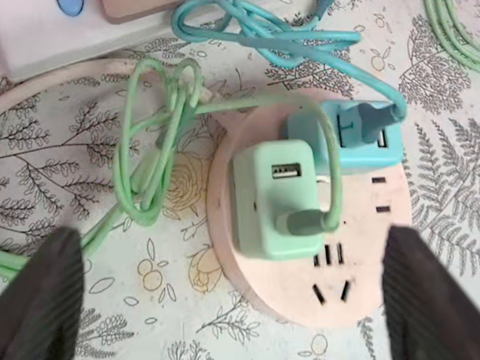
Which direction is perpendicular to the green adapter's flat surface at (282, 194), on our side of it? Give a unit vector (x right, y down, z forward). x=0.23, y=-0.09, z=-0.97
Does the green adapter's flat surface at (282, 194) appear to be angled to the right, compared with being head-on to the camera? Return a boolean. true
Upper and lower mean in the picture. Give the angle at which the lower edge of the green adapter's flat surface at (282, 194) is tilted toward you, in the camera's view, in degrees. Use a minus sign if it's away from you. 5
